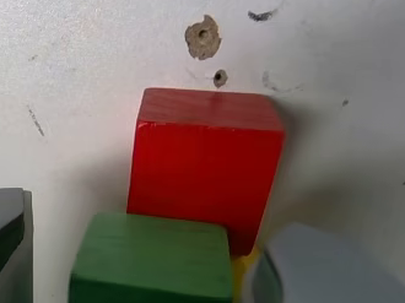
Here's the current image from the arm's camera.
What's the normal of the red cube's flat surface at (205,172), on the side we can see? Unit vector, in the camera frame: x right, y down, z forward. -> (0.04, 0.29, -0.96)
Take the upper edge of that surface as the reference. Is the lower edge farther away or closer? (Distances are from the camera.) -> Farther away
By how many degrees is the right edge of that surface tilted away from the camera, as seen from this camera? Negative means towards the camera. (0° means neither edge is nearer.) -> 3
